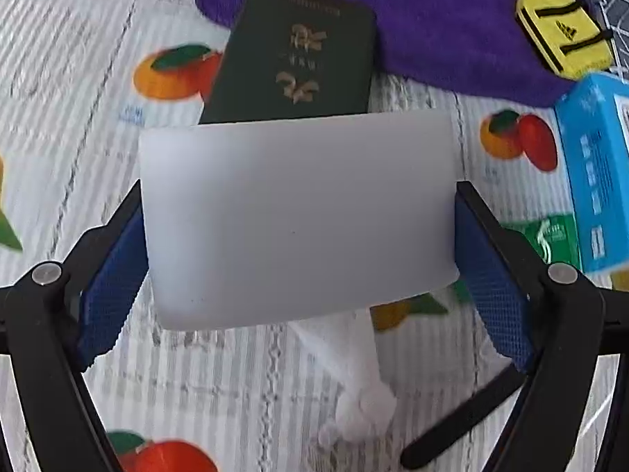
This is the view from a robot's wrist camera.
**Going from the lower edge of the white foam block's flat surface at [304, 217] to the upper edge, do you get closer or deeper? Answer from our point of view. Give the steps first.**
Normal (right, down, forward): [0.21, 0.19, -0.96]
Result: closer

